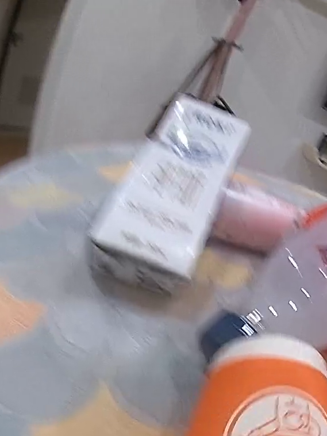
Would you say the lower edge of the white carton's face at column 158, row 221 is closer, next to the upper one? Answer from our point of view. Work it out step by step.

Normal (right, down, forward): (0.21, -0.60, -0.77)
Result: Yes

